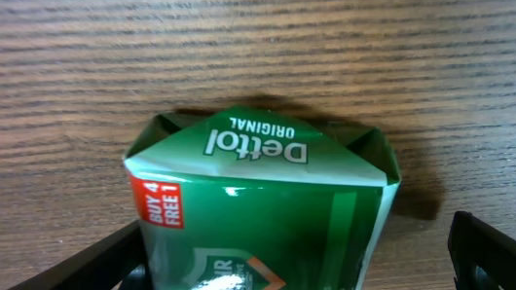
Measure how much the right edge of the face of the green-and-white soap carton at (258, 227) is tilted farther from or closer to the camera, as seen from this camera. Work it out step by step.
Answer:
Normal (right, down, forward): x=-0.12, y=0.46, z=-0.88
Result: closer by 8°
